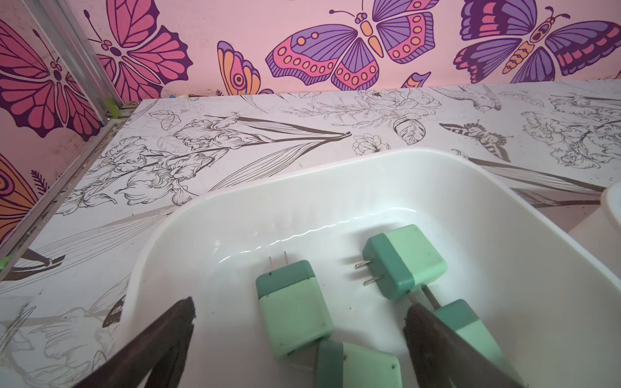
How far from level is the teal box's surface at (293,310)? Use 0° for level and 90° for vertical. 4 degrees
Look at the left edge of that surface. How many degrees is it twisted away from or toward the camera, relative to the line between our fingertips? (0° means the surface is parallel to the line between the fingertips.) Away from the camera by 1 degree
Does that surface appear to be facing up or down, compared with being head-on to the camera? Up
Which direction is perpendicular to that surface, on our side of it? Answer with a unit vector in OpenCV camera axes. (0.02, -0.62, -0.79)
